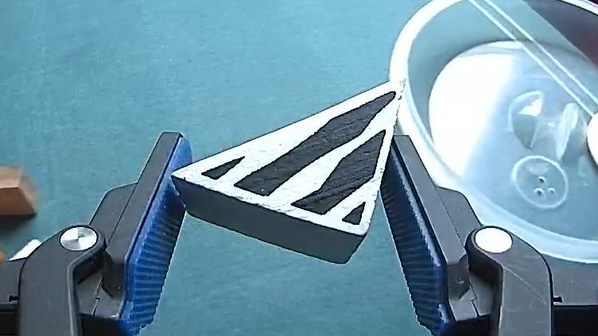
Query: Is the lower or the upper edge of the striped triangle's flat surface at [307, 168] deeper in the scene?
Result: upper
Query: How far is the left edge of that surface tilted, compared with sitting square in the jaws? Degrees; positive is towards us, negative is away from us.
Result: -3
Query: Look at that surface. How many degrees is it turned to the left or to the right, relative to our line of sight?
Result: 0 degrees
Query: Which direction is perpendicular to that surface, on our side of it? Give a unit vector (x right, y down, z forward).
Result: x=-0.01, y=-0.53, z=-0.85
